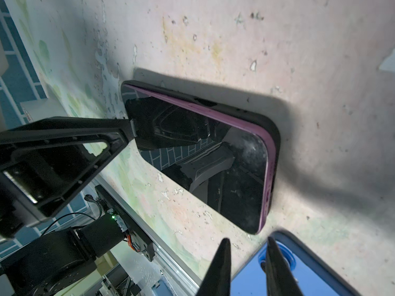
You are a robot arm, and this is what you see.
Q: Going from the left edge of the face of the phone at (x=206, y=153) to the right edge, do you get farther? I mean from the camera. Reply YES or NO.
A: NO
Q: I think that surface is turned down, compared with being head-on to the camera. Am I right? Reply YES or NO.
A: YES
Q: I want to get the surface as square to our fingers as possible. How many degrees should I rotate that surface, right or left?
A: Turn it 34 deg right
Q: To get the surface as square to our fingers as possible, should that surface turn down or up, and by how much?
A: 0 deg
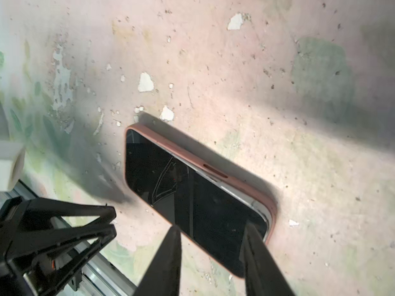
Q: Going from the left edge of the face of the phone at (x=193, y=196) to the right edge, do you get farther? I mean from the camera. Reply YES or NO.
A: NO
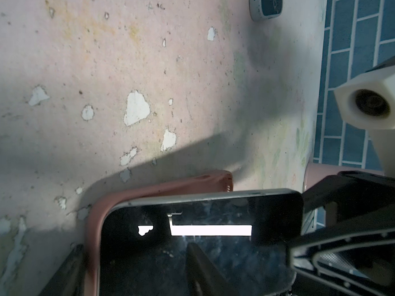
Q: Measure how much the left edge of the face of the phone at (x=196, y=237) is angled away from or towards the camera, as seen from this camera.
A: 39 deg towards the camera
